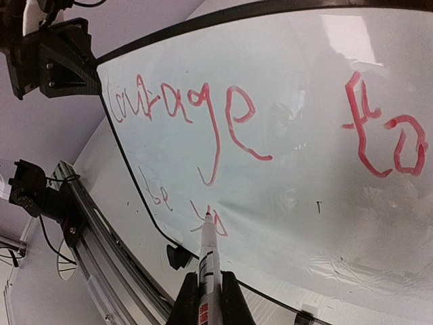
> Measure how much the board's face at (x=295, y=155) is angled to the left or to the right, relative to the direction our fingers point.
40° left
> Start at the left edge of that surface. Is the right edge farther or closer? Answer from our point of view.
Closer
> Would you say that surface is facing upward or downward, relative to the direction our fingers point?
Down
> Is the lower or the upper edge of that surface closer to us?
Upper
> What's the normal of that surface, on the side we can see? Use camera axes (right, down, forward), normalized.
x=-0.61, y=0.52, z=-0.60
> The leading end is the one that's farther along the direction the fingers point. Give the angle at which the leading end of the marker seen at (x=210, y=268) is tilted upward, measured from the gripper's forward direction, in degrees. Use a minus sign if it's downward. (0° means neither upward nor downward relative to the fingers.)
-8
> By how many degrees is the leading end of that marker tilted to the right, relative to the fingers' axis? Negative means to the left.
0
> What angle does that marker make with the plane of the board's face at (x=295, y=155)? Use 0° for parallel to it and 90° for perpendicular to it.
46°
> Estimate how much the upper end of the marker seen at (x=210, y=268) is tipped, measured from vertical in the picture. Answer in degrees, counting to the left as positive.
0
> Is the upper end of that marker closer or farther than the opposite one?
Farther
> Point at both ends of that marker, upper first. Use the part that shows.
(x=209, y=212) and (x=210, y=324)
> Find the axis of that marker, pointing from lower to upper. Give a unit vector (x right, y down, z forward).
x=-0.03, y=-0.31, z=0.95
